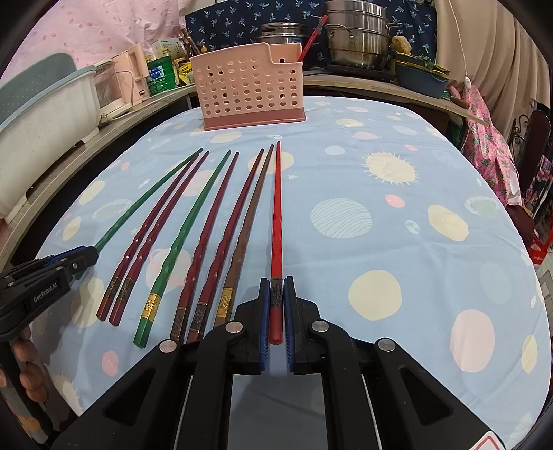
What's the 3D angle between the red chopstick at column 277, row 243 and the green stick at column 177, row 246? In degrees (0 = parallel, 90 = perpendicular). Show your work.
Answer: Ends: upper column 278, row 141; lower column 275, row 344
Axis, lower to upper (right, down, forward): (0.01, -0.71, 0.71)
Other ends: upper column 230, row 150; lower column 138, row 347
Other axis, lower to upper: (0.12, -0.72, 0.69)
Result: 6°.
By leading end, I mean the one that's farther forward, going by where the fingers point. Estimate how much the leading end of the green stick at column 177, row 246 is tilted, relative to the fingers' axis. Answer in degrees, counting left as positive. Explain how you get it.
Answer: Ends: upper column 230, row 150; lower column 138, row 347
Axis, lower to upper (right, down, forward): (0.12, -0.72, 0.69)
Fingers: (0.01, -0.22, 0.98)
Result: -8
